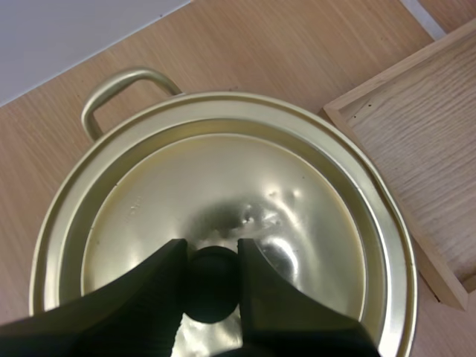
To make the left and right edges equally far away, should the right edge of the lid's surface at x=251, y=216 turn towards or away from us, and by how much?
0 degrees

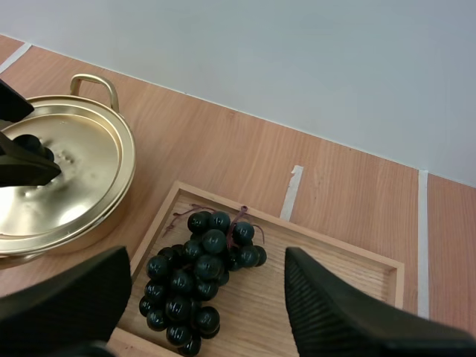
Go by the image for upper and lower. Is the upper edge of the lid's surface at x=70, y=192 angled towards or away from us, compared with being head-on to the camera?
Away

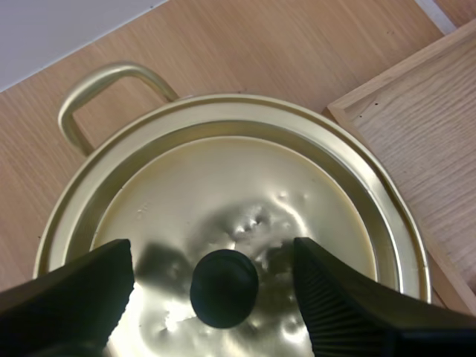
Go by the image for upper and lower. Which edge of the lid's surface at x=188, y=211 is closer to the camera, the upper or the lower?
Lower

